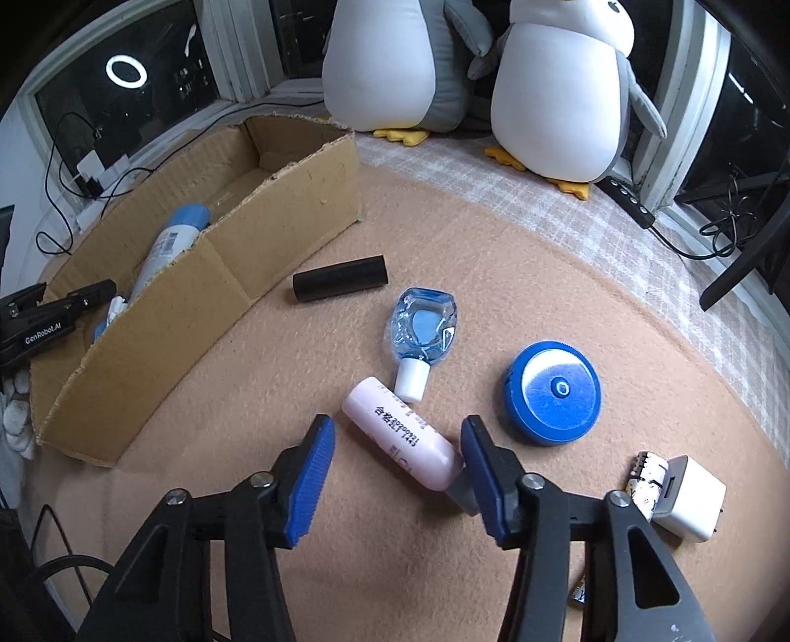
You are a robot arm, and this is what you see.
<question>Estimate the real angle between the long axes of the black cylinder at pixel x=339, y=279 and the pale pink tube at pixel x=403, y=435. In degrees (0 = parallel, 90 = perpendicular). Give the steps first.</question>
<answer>Ends: left x=293, y=290; right x=386, y=270
Axis, right to left (right, down, forward): [-0.98, 0.19, -0.06]
Other ends: right x=453, y=481; left x=355, y=387
Other axis, left to right: [0.71, 0.61, -0.35]
Result: 56°</answer>
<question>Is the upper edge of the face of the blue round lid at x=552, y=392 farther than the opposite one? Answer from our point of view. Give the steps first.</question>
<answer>Normal (right, down, forward): [-0.06, -0.52, -0.85]
Result: Yep</answer>
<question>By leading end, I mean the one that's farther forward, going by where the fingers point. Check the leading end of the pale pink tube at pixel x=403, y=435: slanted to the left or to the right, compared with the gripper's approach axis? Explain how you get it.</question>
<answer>Ends: left x=355, y=387; right x=453, y=481
Axis, right to left (right, down, forward): [-0.71, -0.61, 0.35]
Fingers: [0.00, -0.18, 0.98]
Result: Left</answer>
